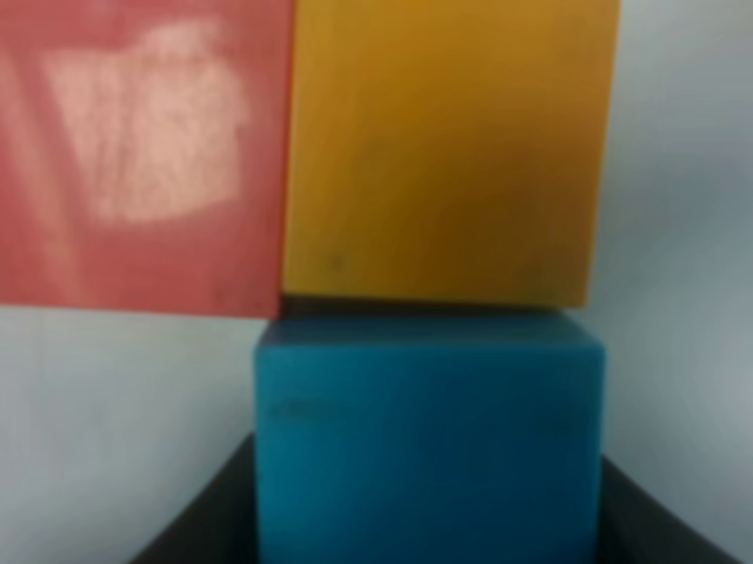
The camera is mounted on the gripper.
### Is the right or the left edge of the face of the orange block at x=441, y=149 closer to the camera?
The left edge.

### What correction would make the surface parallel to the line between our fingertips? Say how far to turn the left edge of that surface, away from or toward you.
Turn it away from me by 7°.

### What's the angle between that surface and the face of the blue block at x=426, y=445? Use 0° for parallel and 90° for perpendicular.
6°.

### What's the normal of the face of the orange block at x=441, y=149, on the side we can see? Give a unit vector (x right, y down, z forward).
(0.12, 0.10, -0.99)

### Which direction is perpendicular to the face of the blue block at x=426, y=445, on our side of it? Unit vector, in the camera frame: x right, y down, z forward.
(0.05, 0.17, -0.98)

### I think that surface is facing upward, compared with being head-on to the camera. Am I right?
No.

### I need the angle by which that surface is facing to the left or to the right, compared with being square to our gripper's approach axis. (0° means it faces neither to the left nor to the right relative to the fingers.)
To the right by 2°.

